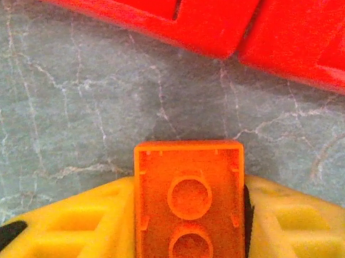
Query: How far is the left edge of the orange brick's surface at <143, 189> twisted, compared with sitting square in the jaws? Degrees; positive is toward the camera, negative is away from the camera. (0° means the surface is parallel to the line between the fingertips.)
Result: 2
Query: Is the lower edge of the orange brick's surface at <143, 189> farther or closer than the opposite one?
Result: Farther.
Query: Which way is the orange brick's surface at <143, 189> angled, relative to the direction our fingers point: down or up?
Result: Up.
